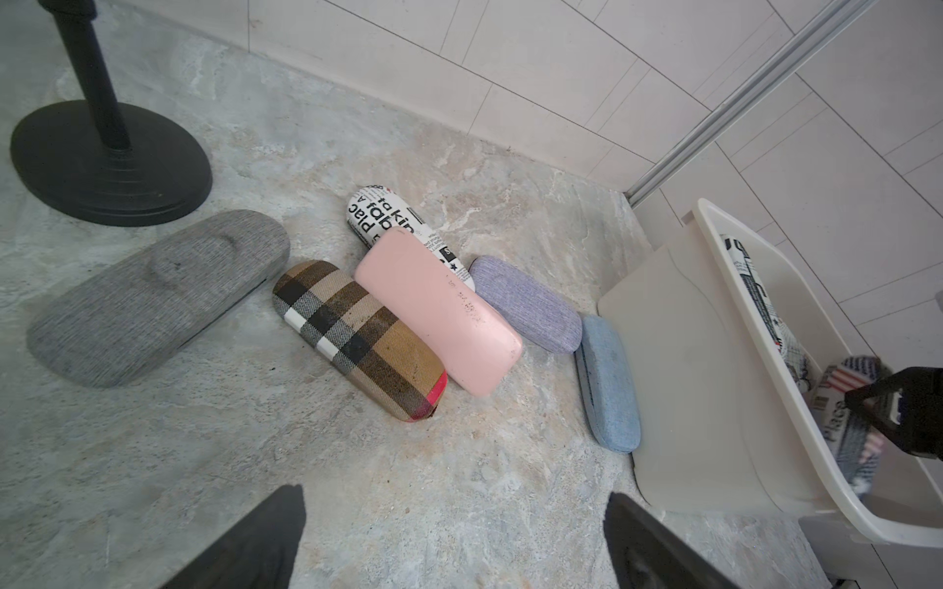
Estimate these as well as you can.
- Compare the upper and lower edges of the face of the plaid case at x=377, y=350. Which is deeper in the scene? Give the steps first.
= Normal (right, down, forward): (0.38, -0.38, -0.84)
Result: The upper edge.
